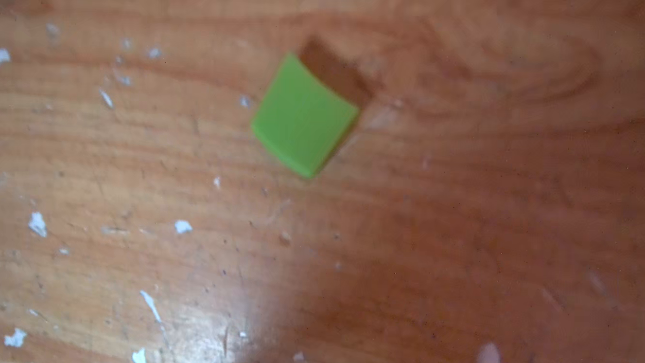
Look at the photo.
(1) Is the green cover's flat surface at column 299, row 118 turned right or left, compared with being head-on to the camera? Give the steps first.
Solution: Normal (right, down, forward): (-0.11, -0.02, -0.99)
Result: left
